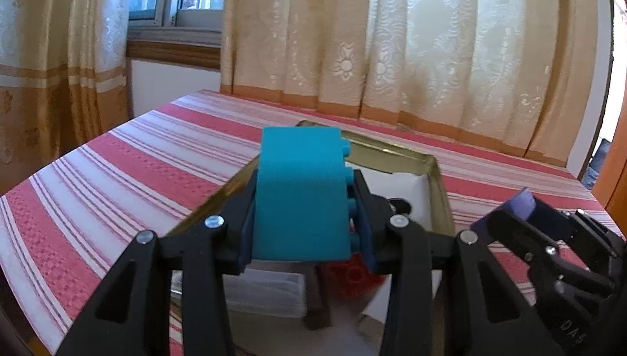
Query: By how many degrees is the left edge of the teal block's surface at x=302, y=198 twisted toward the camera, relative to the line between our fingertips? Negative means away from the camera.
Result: 0
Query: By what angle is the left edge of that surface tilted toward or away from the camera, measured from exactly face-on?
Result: 0 deg.
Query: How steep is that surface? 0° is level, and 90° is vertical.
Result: 32 deg.
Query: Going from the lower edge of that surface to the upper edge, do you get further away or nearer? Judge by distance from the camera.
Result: Further away.
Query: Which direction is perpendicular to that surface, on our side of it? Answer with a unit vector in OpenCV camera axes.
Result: x=0.04, y=-0.40, z=-0.92
